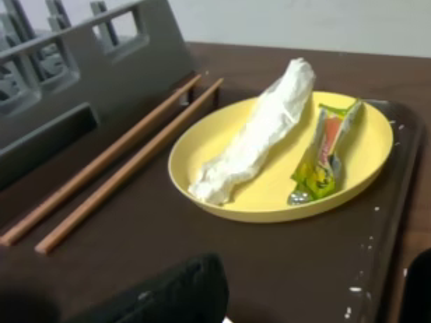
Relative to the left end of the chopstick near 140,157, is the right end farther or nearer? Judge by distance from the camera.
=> farther
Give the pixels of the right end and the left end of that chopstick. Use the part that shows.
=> 223,80 and 39,252
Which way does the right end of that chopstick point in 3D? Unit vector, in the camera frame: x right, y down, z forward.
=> x=0.45, y=-0.61, z=0.65
